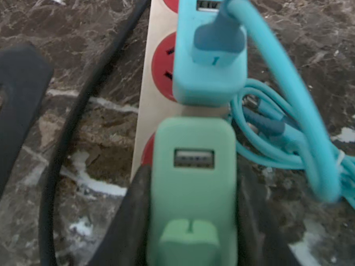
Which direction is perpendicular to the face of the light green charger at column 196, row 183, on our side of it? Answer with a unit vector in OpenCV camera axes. (-0.04, 0.07, -1.00)
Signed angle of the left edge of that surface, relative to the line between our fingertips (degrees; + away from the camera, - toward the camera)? -1
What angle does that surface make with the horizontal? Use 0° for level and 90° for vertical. 9°
